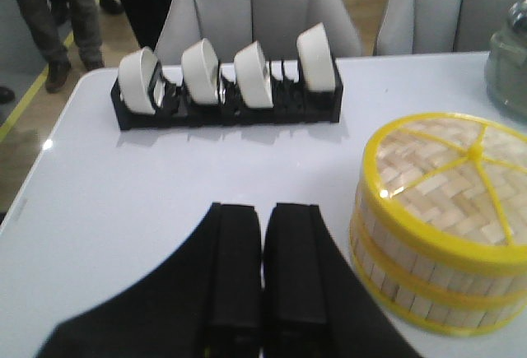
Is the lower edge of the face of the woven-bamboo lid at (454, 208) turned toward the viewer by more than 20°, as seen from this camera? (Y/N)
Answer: Y
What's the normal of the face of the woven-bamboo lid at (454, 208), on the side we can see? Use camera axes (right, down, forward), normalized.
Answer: [-0.16, -0.56, -0.82]
